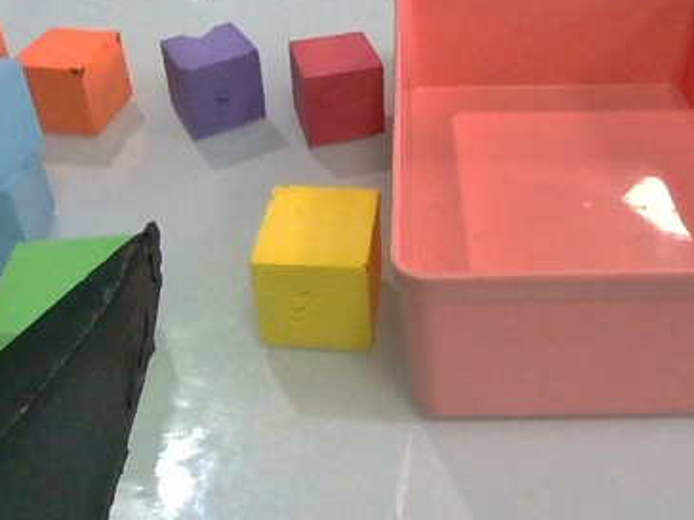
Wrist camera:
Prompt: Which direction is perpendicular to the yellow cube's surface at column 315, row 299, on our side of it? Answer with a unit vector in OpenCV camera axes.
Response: x=-0.14, y=0.70, z=-0.70

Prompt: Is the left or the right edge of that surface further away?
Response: left

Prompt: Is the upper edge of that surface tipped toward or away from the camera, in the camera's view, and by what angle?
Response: toward by 48 degrees

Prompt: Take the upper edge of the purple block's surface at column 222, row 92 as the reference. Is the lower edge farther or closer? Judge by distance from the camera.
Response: farther

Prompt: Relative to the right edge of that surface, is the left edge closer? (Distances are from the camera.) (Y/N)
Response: Y

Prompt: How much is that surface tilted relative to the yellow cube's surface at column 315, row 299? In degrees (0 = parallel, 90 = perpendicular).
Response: 36 degrees

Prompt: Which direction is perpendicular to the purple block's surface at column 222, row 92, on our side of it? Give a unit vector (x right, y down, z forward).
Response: x=0.46, y=0.61, z=-0.64

